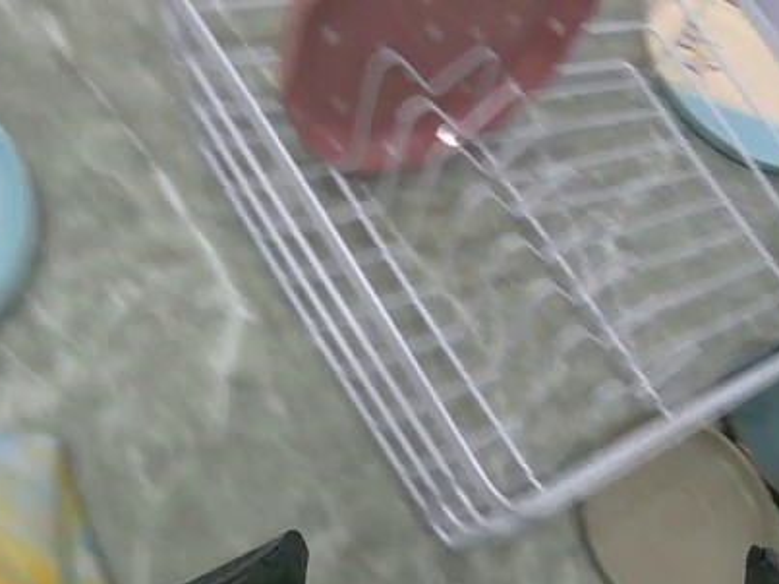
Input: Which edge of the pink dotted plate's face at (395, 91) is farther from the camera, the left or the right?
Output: Right.
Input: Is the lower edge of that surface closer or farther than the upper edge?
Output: Farther.
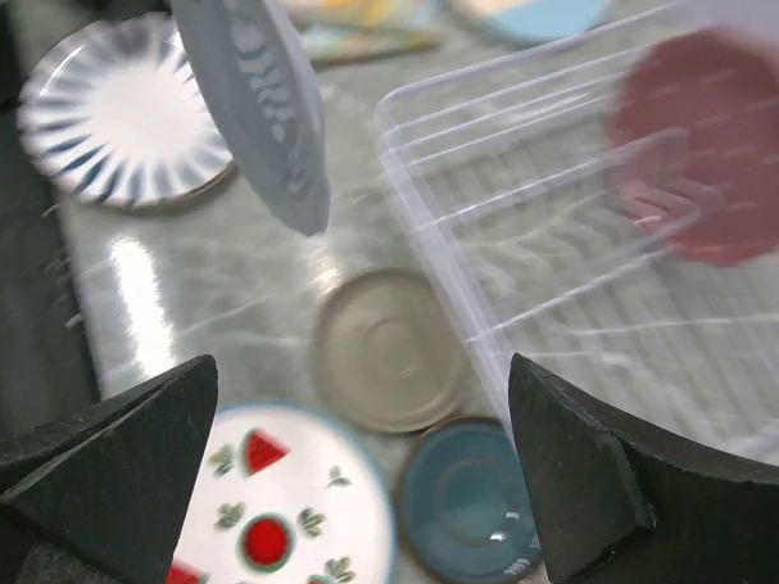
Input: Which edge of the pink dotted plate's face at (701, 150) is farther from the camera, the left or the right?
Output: Left.
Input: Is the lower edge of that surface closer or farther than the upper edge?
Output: Farther.
